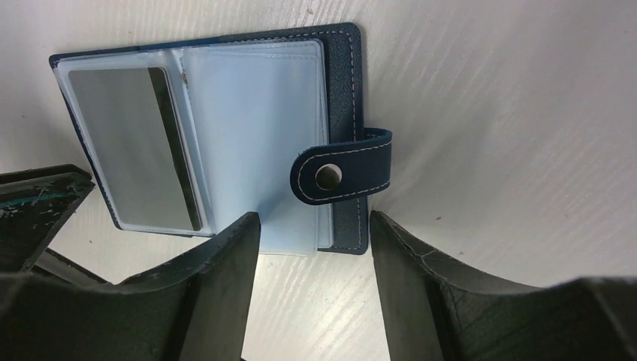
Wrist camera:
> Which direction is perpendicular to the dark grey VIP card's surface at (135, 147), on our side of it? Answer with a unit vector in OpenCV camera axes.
(-0.29, 0.40, -0.87)
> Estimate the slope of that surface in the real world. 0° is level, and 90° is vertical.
1°
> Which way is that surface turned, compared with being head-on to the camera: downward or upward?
downward
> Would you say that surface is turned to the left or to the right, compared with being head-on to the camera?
to the left
